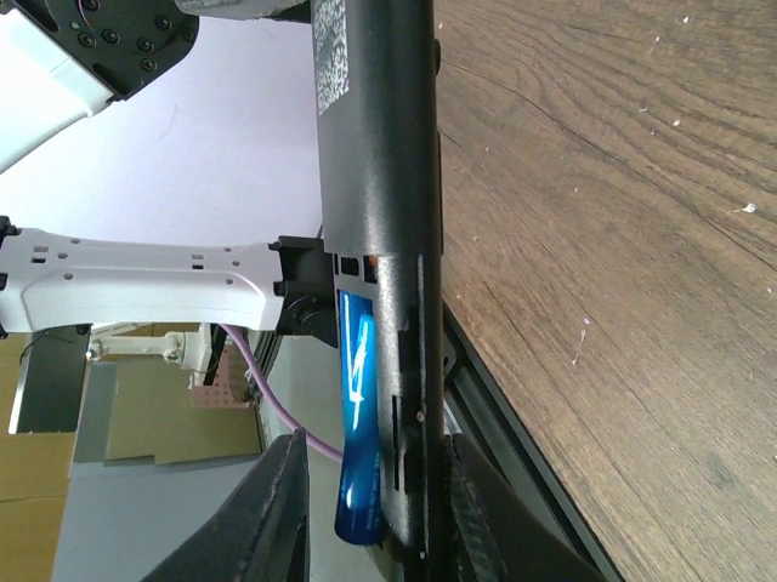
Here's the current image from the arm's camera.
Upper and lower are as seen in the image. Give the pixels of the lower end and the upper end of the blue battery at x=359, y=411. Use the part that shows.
x=361, y=545 and x=356, y=292
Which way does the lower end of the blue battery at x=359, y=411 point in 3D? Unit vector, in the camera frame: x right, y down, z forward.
[0.02, 1.00, -0.02]
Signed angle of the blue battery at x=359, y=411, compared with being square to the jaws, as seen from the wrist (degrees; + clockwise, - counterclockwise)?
-1
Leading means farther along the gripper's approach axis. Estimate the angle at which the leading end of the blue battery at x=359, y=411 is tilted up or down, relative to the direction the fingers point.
up by 64°
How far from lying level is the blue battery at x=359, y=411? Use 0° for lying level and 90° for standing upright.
7°
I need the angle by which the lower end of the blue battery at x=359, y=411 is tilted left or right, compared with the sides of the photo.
right by 1°
